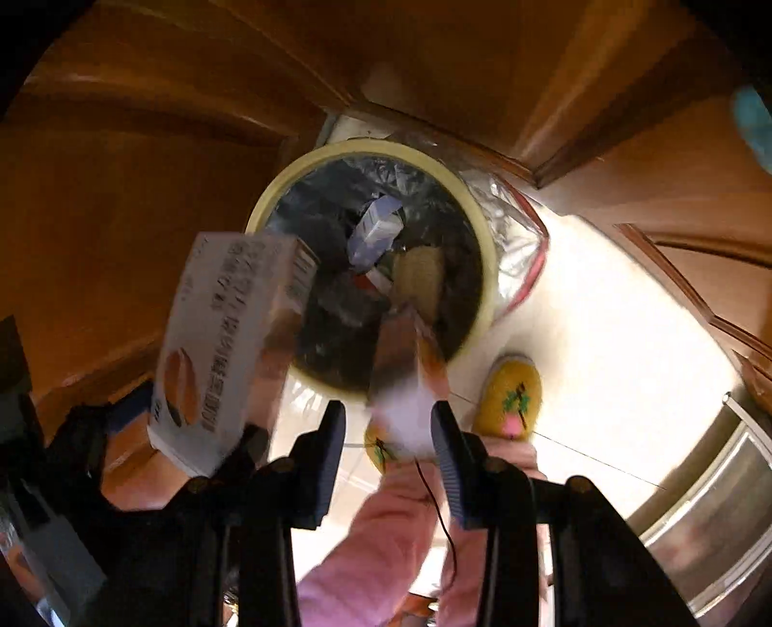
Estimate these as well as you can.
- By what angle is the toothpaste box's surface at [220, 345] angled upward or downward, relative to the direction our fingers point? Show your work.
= Normal (right, down, forward): [-0.17, -0.28, -0.95]
Fingers: [0.00, -0.20, 0.98]
Result: 28 degrees up
